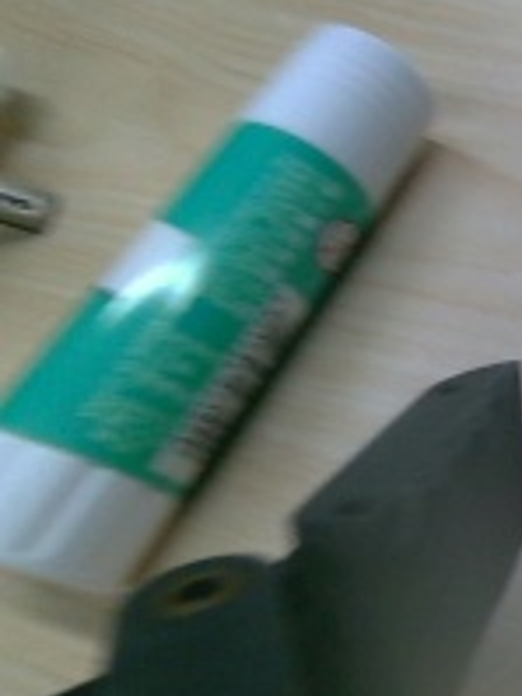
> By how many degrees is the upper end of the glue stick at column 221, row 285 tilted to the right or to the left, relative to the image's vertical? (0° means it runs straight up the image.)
36 degrees right.
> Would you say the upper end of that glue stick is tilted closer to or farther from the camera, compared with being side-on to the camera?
Farther.
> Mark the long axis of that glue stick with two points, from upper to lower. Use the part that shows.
column 391, row 47 and column 16, row 570
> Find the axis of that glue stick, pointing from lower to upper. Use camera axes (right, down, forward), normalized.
x=0.47, y=-0.85, z=0.22
